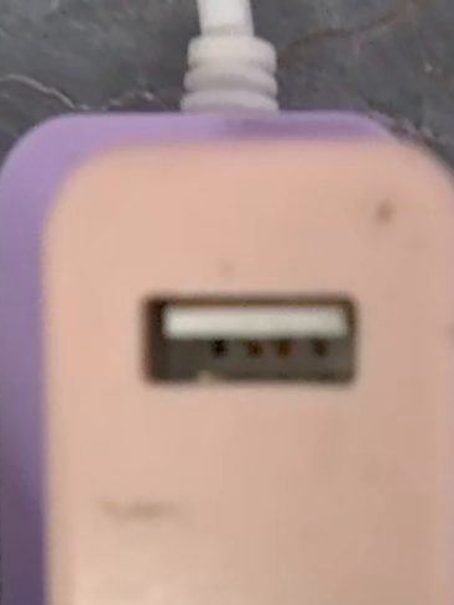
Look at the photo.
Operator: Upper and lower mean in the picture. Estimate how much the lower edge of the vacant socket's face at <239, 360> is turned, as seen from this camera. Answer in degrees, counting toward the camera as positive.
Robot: -5
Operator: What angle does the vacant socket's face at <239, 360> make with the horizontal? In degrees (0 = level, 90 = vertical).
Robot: 5°
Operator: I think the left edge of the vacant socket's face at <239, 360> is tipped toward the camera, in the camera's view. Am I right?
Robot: no
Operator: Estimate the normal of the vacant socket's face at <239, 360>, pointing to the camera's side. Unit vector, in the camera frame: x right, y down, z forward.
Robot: [-0.17, 0.02, -0.98]
